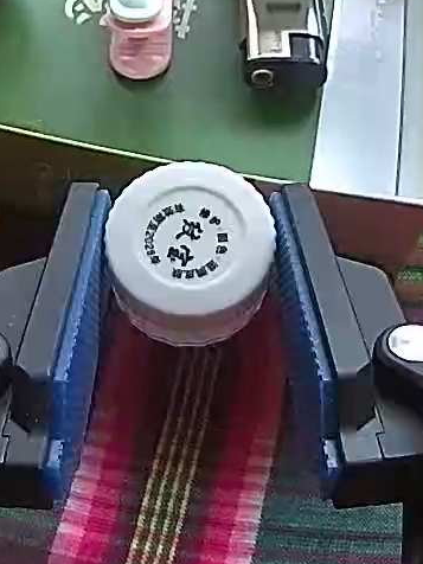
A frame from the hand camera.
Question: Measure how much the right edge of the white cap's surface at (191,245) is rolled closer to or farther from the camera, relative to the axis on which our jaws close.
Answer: closer by 4°

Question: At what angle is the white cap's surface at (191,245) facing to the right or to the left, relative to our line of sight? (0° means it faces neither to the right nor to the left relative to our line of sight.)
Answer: left by 3°

